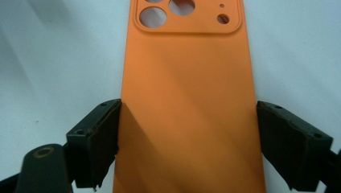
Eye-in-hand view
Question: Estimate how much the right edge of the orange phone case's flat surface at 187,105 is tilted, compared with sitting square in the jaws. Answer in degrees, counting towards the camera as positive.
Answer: 1

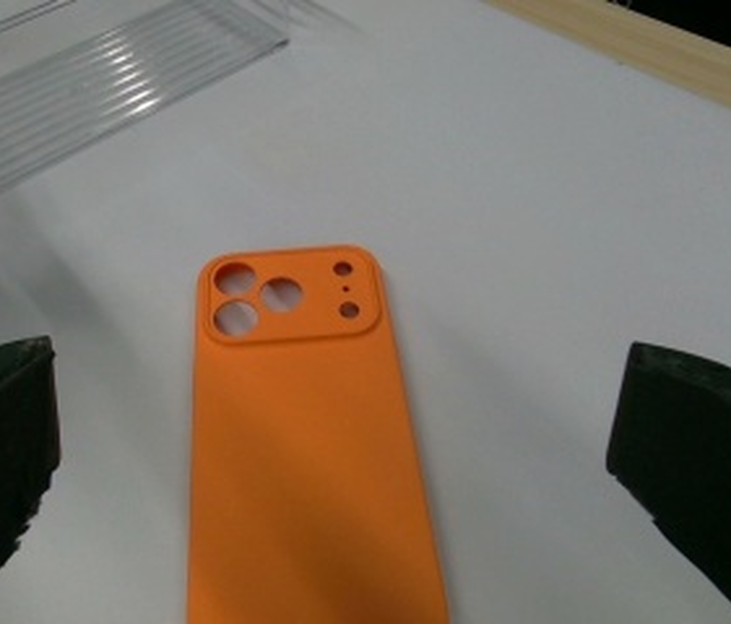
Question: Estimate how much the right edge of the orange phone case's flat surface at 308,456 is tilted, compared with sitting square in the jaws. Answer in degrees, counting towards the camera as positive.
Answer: 5

